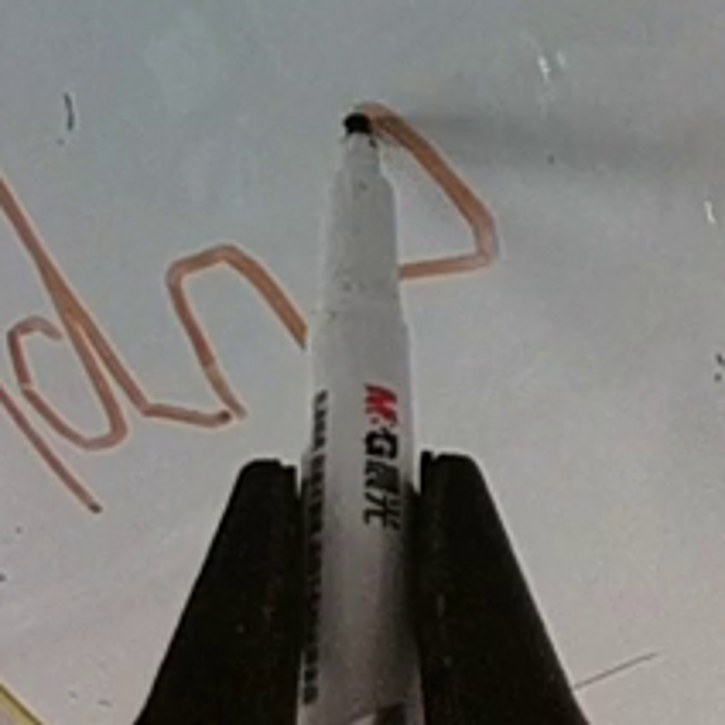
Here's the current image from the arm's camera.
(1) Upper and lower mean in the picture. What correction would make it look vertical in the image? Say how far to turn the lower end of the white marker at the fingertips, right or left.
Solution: turn it 1 degree right
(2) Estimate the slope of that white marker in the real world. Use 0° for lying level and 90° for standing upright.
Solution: 15 degrees
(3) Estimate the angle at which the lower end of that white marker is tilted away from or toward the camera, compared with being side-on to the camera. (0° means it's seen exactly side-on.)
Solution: 50 degrees toward the camera
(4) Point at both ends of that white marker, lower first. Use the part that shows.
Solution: [354, 724] and [362, 117]
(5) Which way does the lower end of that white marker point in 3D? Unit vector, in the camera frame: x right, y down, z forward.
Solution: x=-0.01, y=0.66, z=-0.75
